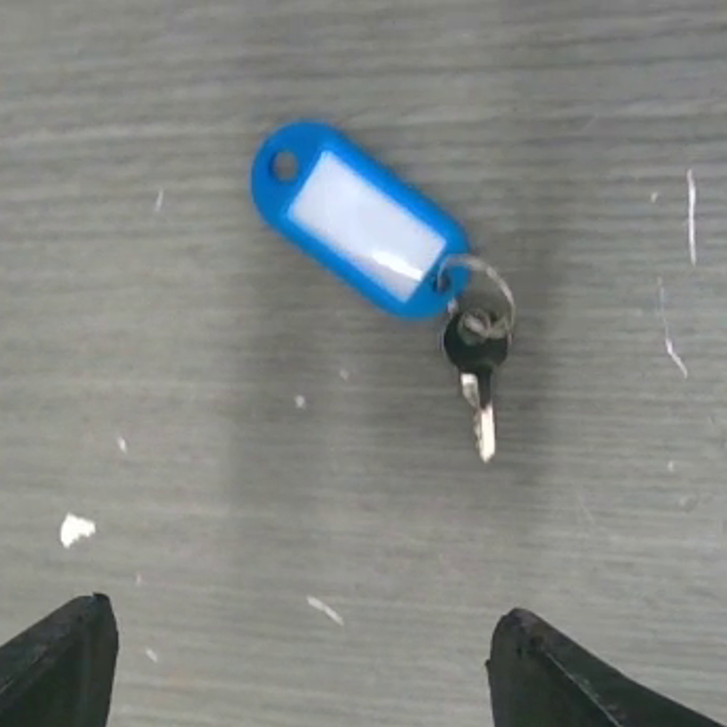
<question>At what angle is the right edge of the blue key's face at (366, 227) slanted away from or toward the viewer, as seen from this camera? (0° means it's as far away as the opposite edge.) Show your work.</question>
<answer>Normal (right, down, forward): [-0.18, 0.16, -0.97]
Result: 10° toward the viewer.</answer>
